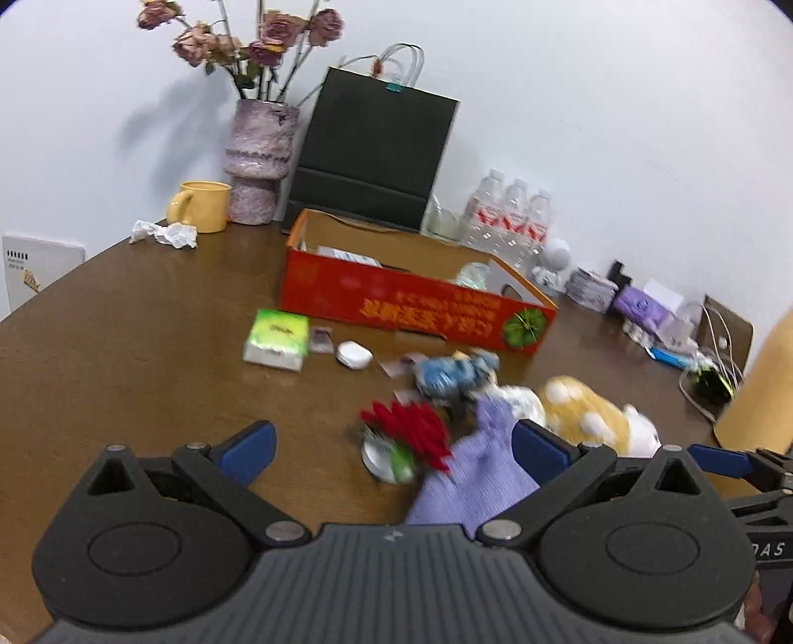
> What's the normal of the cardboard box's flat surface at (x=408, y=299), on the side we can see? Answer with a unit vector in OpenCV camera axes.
(0.13, 0.51, -0.85)
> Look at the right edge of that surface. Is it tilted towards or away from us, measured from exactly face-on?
Away from us.
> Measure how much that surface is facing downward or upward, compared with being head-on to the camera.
Downward by 28 deg.
